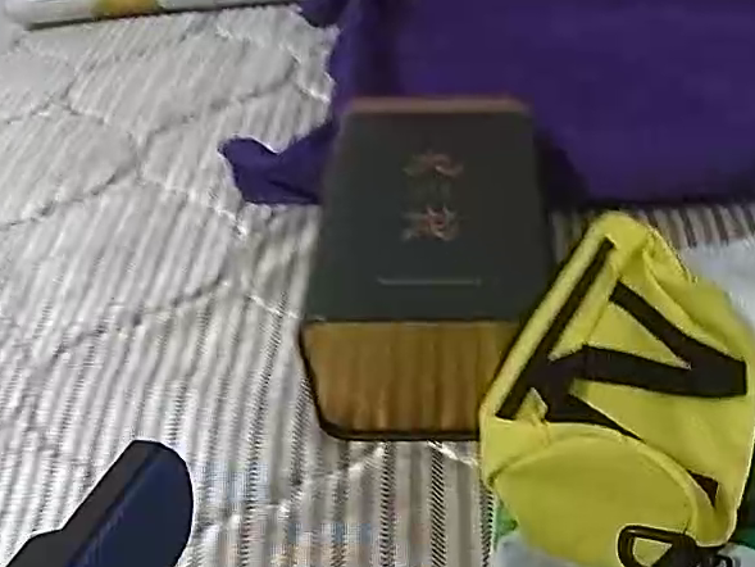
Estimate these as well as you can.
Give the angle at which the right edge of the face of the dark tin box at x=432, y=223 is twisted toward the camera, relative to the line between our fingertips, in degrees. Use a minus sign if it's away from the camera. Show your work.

Normal (right, down, forward): [-0.10, -0.69, -0.71]
Line between the fingertips: [0.99, 0.01, -0.17]
Result: -1

